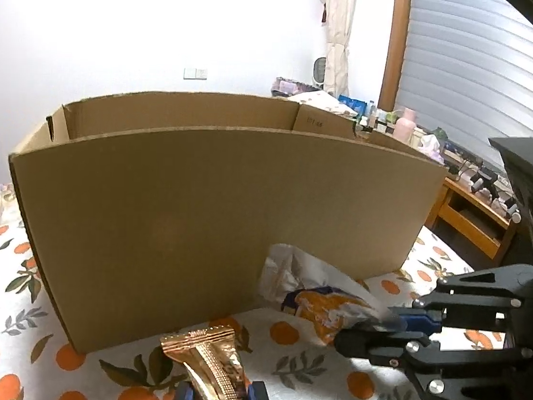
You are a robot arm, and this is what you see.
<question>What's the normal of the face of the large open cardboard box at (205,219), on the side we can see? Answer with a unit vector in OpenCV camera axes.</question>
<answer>x=0.49, y=0.47, z=-0.73</answer>
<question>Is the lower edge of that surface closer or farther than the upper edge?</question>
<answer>Farther</answer>
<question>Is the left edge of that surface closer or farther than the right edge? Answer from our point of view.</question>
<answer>Closer</answer>
